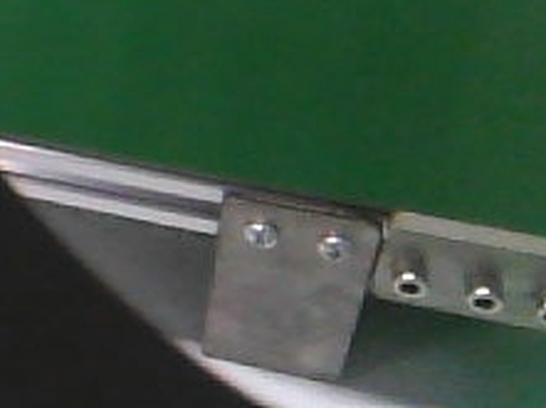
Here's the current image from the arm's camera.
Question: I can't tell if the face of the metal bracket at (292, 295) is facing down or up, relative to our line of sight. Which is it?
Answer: Down

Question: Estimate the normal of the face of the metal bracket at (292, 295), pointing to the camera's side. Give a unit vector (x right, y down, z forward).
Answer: [-0.07, 0.81, -0.59]

